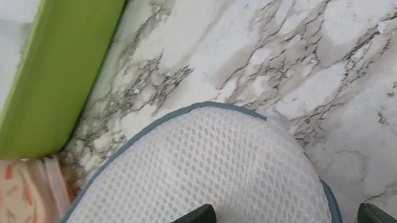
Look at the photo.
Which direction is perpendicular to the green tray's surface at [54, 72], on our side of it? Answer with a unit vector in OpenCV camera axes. [0.71, 0.49, -0.52]
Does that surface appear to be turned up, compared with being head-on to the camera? Nope
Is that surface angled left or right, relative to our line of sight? Right
